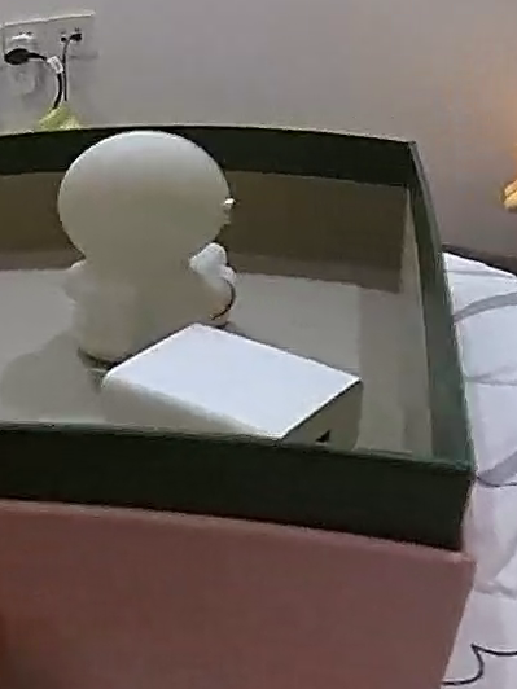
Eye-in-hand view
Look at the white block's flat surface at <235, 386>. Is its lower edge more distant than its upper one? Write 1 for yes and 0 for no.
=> 0
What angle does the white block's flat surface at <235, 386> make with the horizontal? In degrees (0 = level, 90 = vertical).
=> 3°
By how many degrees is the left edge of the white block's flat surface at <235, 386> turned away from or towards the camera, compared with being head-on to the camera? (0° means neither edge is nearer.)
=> 1° away
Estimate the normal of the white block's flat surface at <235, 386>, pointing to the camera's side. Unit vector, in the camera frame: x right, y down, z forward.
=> (0.01, -0.88, -0.47)
